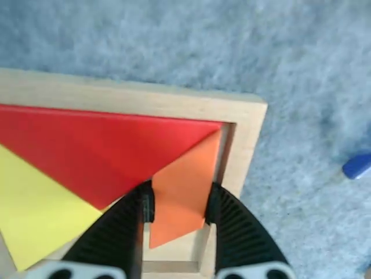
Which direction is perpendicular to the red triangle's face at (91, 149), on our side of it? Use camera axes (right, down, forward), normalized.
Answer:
x=0.06, y=0.60, z=-0.80
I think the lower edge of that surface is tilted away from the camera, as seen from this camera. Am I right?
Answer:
yes
